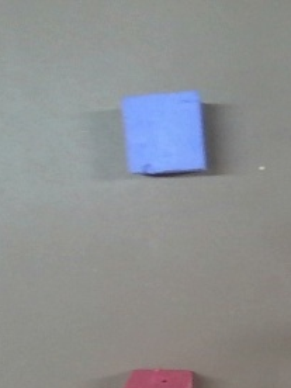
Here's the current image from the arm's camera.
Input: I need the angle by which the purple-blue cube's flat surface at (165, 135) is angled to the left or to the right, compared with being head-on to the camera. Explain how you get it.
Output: Normal (right, down, forward): x=-0.11, y=0.01, z=-0.99
Result: Left by 5 deg.
